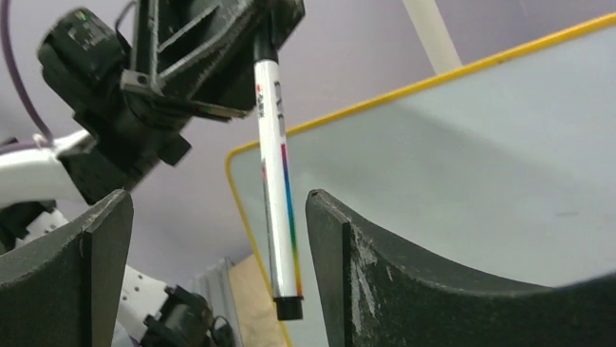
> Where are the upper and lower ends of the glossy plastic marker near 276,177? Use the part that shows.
264,41 and 289,319
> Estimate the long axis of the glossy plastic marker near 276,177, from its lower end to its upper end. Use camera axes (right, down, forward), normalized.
x=-0.11, y=-0.94, z=0.34
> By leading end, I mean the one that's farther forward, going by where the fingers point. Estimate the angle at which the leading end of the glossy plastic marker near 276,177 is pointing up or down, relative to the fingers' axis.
20° up
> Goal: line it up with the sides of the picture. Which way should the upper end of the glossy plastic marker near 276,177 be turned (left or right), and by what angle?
turn it 5° right
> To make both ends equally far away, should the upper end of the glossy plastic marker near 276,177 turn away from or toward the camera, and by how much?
turn it 22° toward the camera
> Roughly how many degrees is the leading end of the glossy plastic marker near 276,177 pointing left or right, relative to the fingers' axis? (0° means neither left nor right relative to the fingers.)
2° left
